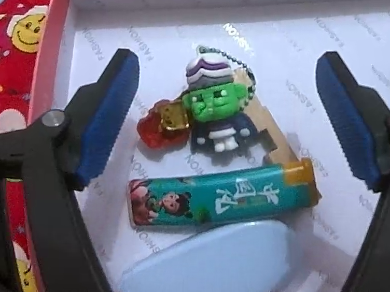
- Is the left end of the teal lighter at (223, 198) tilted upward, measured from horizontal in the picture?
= No.
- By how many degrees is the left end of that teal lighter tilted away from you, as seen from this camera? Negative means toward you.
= 6
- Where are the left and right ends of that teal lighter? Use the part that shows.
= (129, 206) and (315, 177)
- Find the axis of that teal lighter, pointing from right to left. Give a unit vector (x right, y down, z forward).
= [-0.98, 0.16, 0.15]
